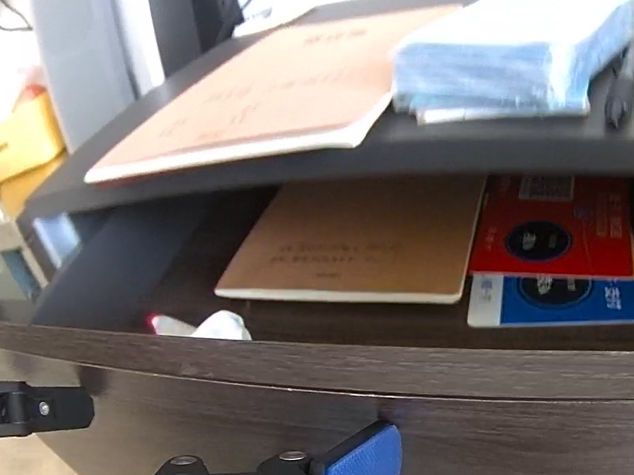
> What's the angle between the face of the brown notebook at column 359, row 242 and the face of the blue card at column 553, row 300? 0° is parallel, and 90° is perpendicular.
1 degree
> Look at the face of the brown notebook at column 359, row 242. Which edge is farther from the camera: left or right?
The left edge
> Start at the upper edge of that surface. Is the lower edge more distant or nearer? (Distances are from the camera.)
Nearer
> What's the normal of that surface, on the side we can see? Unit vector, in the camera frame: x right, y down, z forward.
(-0.28, -0.78, -0.56)
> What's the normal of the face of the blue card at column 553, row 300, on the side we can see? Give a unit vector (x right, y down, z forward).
(-0.31, -0.77, -0.56)
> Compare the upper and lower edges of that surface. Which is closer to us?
The lower edge
